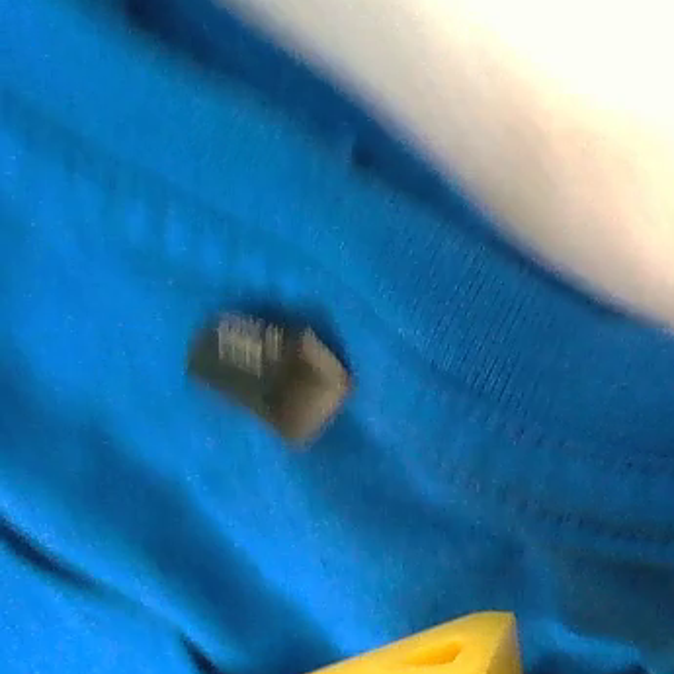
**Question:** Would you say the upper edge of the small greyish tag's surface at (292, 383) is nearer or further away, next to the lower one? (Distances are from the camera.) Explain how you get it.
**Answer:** Normal (right, down, forward): [-0.51, 0.20, -0.84]
Result: nearer

